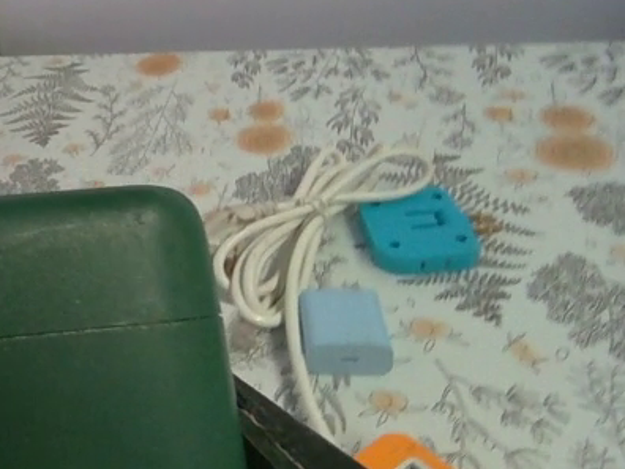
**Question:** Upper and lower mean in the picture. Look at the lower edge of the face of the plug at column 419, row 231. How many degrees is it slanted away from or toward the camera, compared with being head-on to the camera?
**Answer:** 47° toward.

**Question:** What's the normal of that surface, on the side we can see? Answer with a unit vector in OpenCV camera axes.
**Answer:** (0.01, -0.72, -0.69)

